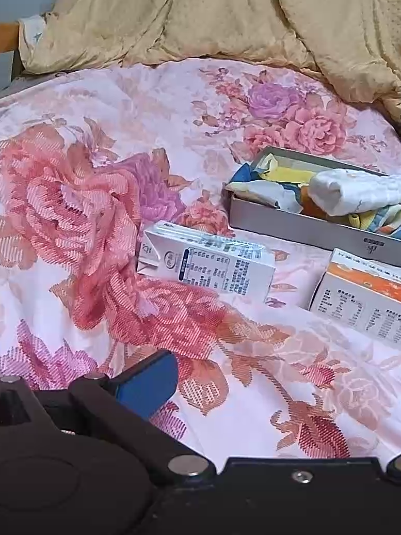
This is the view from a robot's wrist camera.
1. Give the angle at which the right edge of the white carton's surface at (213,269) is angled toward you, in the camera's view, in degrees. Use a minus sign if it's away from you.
8
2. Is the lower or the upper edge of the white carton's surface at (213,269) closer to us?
upper
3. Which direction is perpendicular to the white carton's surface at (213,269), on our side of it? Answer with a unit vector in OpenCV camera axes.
(-0.16, 0.21, -0.96)
